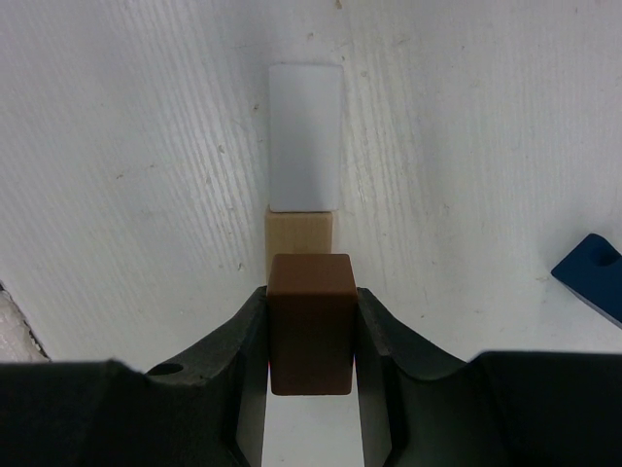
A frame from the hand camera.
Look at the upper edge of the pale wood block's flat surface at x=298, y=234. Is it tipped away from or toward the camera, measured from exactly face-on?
Toward

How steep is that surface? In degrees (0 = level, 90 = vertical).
3°

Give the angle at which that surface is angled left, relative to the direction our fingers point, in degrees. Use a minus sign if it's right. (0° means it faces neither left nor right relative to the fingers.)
-4

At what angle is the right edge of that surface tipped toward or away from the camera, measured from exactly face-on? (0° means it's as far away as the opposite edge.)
0°

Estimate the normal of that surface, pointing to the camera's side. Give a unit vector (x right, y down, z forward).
(0.03, 0.31, -0.95)

